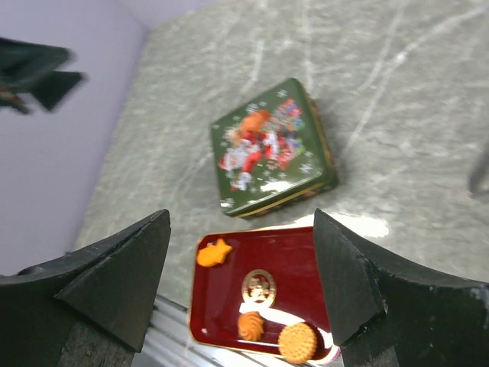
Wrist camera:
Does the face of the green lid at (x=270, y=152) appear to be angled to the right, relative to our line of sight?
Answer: No
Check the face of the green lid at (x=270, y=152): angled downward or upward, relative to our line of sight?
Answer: Up
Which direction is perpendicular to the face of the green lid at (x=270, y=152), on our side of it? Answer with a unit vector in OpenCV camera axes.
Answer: x=-0.56, y=-0.24, z=-0.79
